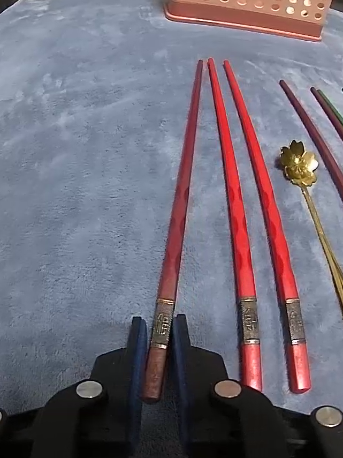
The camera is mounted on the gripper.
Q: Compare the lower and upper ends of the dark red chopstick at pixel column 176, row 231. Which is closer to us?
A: Lower.
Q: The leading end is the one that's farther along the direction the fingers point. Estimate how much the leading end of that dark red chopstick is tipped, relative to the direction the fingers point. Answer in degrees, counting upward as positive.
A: 42
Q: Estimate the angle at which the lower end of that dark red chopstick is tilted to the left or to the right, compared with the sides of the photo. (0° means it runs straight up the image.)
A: Left by 8°.
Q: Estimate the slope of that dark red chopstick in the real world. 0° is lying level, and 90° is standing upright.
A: 1°.
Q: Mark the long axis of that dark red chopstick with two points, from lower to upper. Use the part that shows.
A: column 149, row 402 and column 200, row 60
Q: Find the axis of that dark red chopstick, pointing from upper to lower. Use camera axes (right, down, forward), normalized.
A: [-0.13, 0.81, -0.57]
